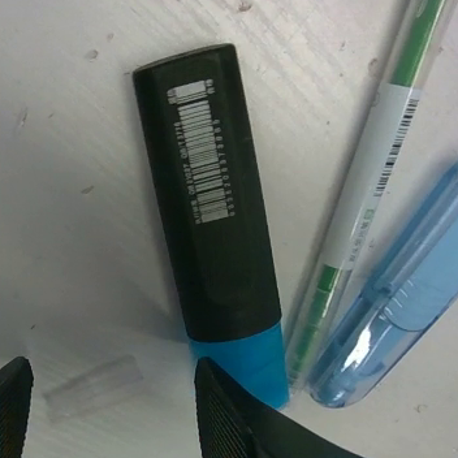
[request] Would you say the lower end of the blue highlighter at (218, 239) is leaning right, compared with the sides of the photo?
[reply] Yes.
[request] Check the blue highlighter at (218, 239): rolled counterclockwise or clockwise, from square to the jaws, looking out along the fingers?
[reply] Counterclockwise.
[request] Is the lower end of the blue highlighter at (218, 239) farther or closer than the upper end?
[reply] Farther.
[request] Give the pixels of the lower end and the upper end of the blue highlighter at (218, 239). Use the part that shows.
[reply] (256, 411) and (177, 55)
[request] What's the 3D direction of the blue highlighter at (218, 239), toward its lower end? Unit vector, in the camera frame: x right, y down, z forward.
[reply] x=0.20, y=0.92, z=0.35
